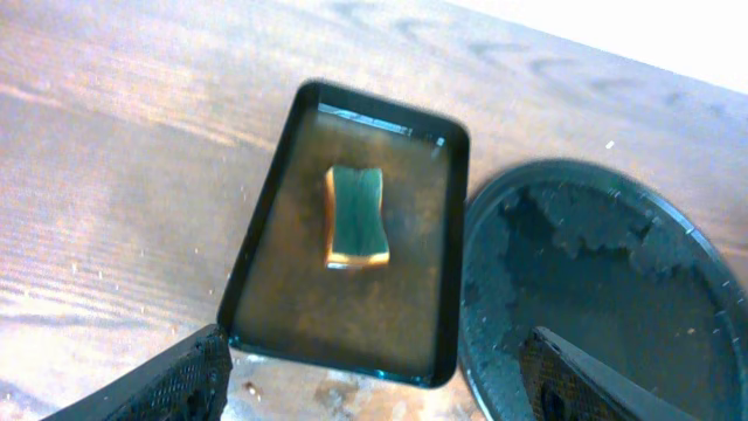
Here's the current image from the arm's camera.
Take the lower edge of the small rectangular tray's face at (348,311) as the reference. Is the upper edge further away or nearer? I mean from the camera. further away
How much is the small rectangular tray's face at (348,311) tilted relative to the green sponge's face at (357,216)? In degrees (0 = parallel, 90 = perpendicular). 1 degree
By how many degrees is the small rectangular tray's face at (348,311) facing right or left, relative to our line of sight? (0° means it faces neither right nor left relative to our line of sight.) right by 9 degrees
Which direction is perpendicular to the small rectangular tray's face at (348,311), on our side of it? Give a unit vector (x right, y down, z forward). x=0.22, y=-0.43, z=-0.88
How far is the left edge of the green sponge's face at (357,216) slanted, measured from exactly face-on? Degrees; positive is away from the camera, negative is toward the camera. -10
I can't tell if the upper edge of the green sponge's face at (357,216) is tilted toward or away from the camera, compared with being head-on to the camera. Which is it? away
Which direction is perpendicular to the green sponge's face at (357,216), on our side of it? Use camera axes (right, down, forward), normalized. x=0.20, y=-0.44, z=-0.87
